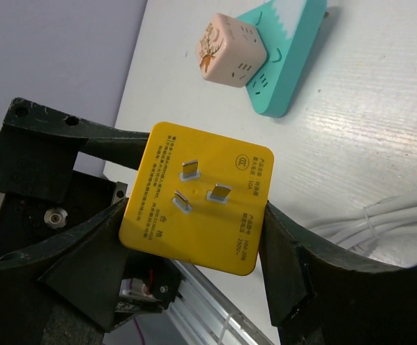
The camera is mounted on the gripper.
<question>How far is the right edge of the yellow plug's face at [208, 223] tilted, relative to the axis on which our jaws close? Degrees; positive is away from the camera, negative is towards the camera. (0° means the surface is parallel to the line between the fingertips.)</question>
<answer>4</answer>
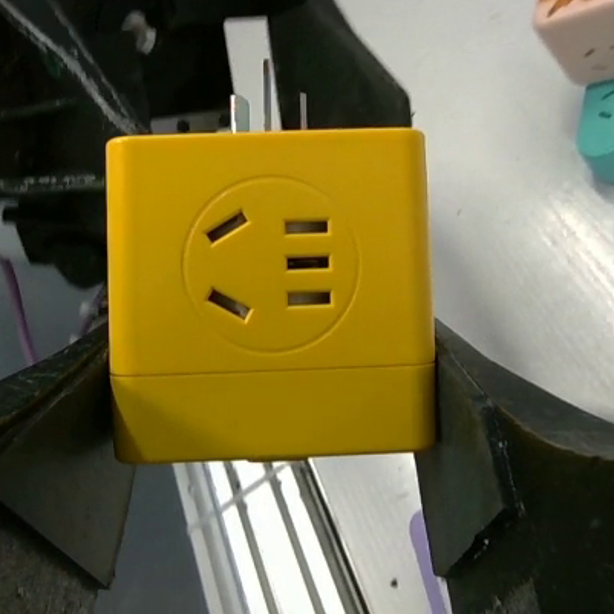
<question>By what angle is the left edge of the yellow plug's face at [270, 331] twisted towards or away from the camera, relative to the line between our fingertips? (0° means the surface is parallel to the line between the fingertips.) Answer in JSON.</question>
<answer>{"direction": "towards", "degrees": 3}</answer>
